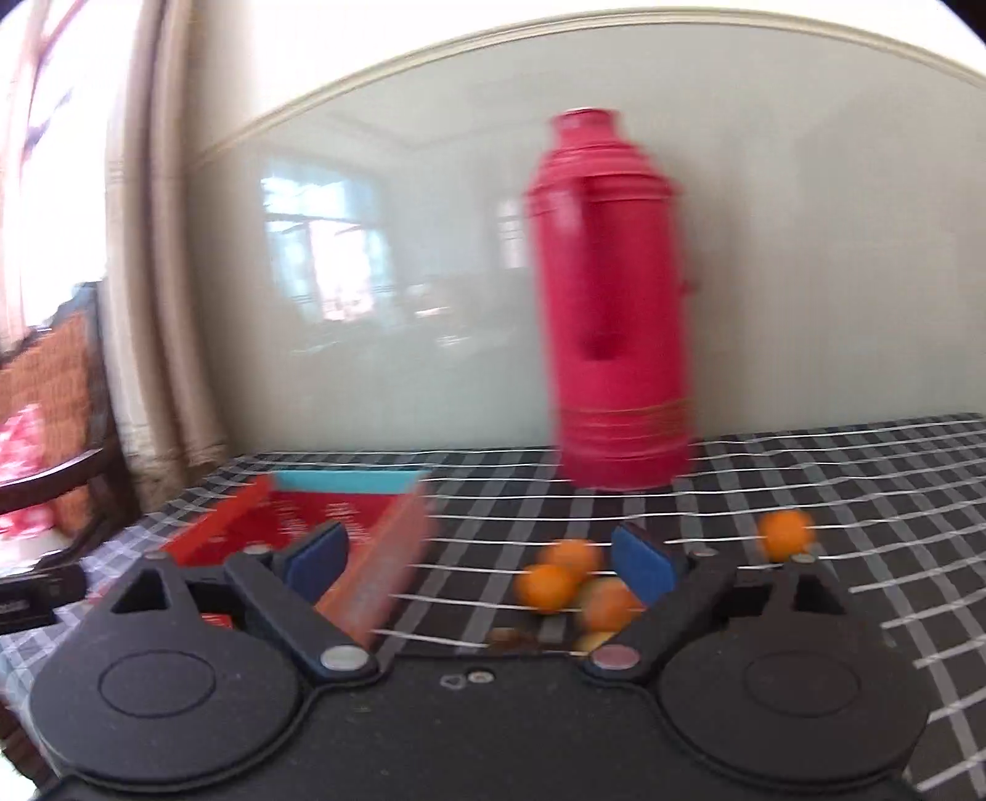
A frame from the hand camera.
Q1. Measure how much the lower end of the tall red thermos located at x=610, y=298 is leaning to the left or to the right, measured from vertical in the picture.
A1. right by 6 degrees

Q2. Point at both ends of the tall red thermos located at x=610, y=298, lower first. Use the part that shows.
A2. x=622, y=490 and x=580, y=109

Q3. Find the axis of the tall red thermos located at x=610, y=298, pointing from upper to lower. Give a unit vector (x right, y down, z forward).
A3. [0.14, 0.95, 0.27]

